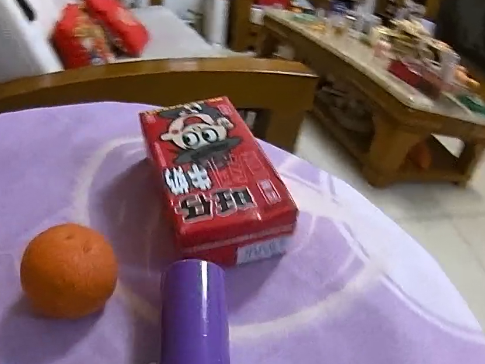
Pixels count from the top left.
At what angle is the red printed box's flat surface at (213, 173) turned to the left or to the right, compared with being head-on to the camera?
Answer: right by 2 deg
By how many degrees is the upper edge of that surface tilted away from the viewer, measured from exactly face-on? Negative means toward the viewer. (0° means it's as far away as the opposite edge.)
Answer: 44
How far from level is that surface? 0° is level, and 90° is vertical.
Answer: 9 deg
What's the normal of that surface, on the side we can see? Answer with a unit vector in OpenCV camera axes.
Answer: [0.09, -0.68, -0.72]
